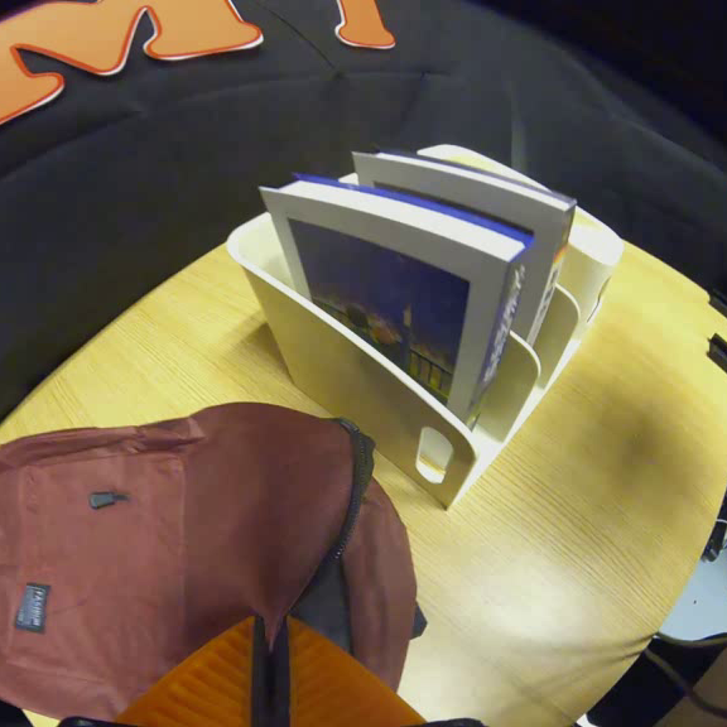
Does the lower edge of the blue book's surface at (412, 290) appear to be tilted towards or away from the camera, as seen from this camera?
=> away
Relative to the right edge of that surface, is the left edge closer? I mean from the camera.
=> no
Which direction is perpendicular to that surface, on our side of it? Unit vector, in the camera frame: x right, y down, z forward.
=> (-0.67, 0.59, -0.44)
